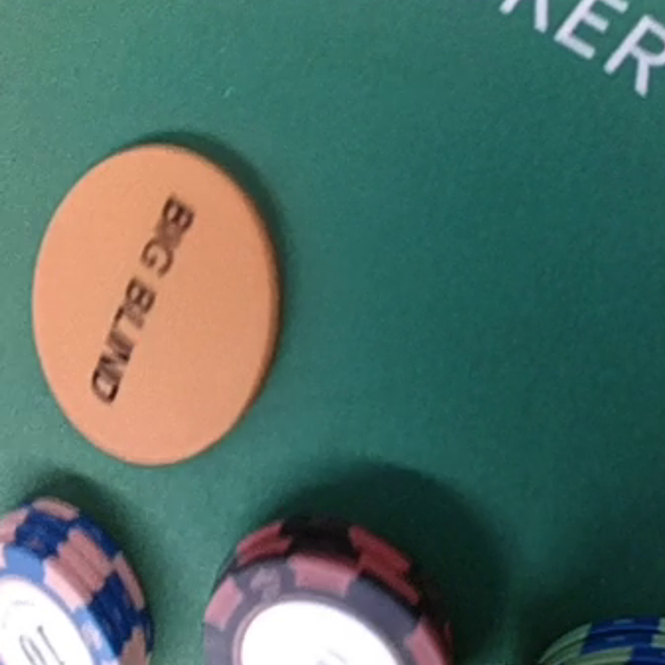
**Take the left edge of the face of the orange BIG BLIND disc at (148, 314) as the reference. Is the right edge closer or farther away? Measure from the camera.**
closer

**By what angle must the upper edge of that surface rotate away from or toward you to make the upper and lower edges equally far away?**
turn it 3 degrees away from me

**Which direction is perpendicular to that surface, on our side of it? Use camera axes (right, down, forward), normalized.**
[-0.34, 0.07, -0.94]

